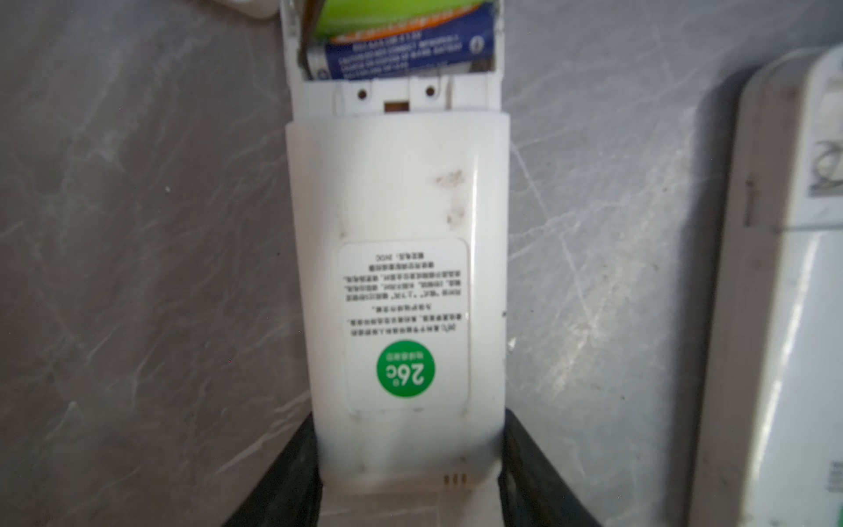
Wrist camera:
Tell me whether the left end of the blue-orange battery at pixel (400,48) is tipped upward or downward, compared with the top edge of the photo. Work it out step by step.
Ends: left (308,67); right (494,29)
Result: downward

